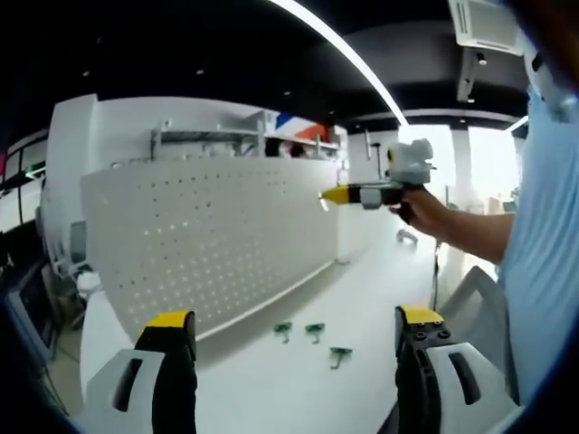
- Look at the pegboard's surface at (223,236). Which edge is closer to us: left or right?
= The left edge.
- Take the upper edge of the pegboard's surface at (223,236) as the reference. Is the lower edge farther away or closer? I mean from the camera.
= Farther away.
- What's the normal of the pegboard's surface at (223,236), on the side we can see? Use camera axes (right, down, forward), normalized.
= x=0.72, y=0.09, z=-0.68
